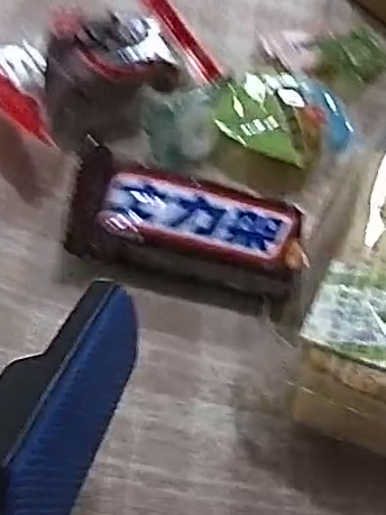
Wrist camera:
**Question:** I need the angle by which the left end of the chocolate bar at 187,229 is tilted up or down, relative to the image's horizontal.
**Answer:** 12° up.

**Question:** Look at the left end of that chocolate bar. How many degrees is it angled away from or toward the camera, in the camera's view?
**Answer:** 9° toward.

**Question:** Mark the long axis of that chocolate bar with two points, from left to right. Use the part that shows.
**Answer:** 68,201 and 307,254

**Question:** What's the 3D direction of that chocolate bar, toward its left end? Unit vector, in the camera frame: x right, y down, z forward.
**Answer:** (-0.97, -0.19, -0.16)

